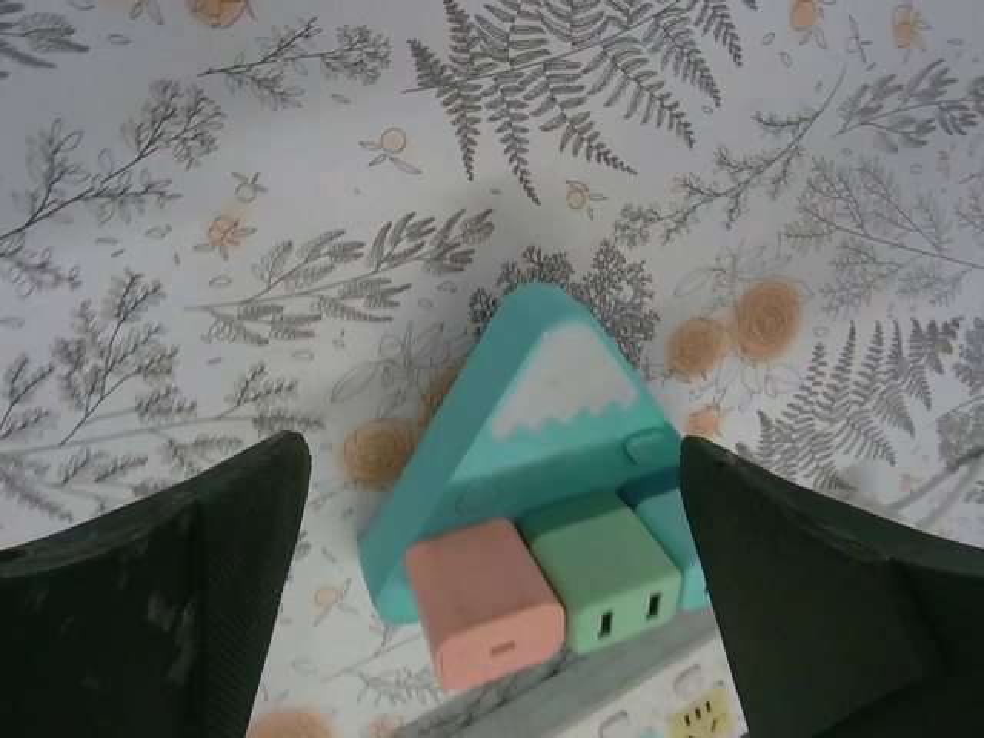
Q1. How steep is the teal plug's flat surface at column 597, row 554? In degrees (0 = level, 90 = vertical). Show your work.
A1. Normal (right, down, forward): x=-0.03, y=-0.83, z=-0.55
Up: x=0.34, y=0.26, z=-0.90
Result: 74 degrees

